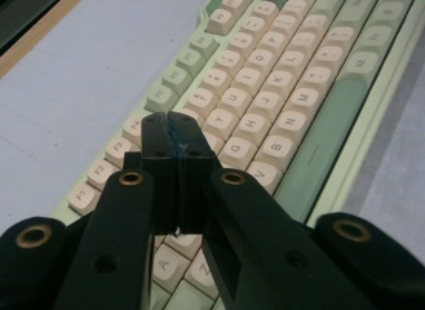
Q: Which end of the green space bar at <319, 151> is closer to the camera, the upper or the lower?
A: Lower
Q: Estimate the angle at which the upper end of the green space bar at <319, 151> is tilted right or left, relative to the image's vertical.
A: 28° right
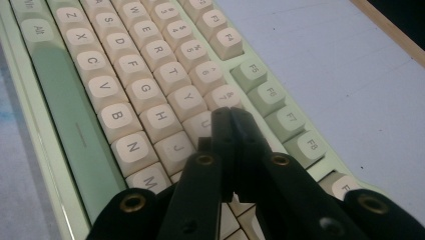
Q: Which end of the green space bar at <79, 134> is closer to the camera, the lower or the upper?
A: Lower
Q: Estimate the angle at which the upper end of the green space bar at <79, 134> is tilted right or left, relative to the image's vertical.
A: 21° left
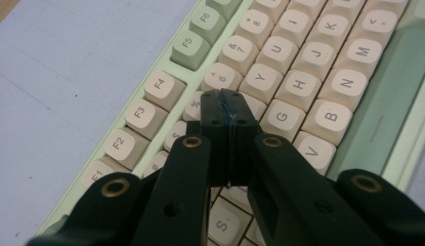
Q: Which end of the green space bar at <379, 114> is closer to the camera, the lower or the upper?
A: Lower
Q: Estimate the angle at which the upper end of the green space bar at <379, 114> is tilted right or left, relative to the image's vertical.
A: 23° right
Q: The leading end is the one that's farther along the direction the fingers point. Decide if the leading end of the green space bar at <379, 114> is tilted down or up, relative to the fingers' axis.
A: Up
